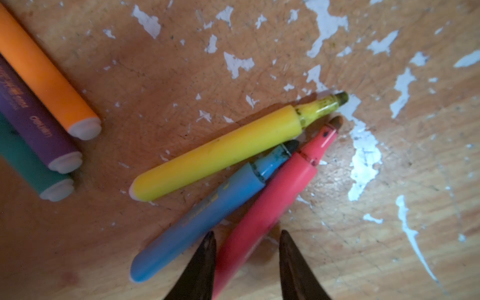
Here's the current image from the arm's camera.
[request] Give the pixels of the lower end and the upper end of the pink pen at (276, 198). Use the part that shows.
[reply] (205, 291) and (340, 116)
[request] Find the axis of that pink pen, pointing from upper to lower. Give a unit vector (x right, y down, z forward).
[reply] (-0.59, 0.79, 0.16)
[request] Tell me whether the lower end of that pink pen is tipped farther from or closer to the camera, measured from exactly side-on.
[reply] farther from the camera
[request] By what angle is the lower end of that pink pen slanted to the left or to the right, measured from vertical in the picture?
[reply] 38° to the left
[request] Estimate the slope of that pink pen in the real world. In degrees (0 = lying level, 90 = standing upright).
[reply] 3°
